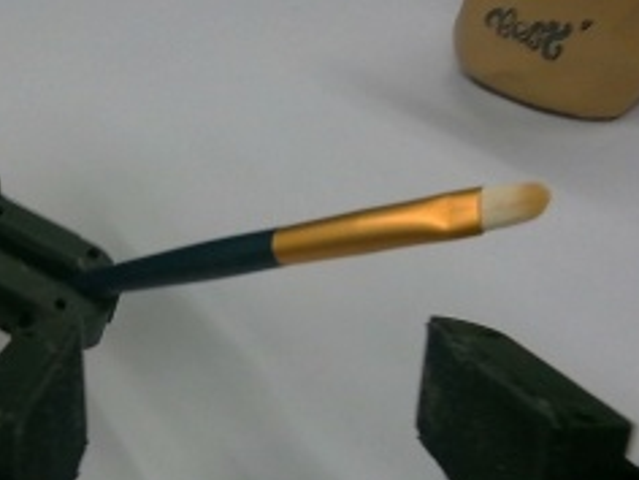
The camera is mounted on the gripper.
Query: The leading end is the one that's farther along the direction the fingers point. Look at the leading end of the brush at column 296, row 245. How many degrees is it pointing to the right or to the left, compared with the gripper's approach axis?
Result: 51° to the left
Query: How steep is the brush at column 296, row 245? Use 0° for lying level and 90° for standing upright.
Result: 21°
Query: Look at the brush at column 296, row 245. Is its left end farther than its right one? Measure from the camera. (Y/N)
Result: Y
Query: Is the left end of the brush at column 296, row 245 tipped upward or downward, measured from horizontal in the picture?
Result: downward
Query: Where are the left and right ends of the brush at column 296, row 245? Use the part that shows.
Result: column 74, row 288 and column 549, row 196
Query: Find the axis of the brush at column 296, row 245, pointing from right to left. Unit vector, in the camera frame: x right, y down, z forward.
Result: (-0.86, 0.16, 0.48)
